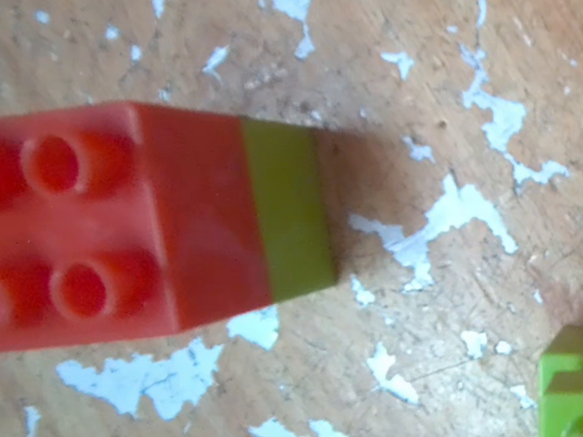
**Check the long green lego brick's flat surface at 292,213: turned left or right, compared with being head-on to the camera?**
right

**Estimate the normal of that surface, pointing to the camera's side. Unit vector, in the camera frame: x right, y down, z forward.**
[0.81, -0.11, -0.58]

